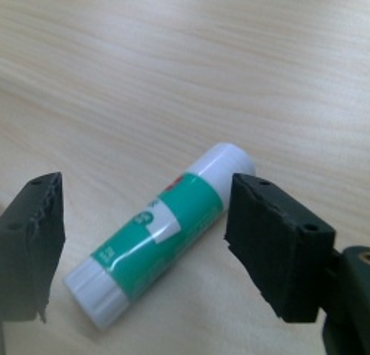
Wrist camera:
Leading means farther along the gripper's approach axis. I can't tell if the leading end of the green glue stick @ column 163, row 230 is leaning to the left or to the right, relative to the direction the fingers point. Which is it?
to the right

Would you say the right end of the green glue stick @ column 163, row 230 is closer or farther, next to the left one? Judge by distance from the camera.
farther

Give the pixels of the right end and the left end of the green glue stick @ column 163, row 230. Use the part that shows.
column 243, row 151 and column 83, row 310

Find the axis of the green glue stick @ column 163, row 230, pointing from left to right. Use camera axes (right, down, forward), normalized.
[0.64, -0.61, 0.47]

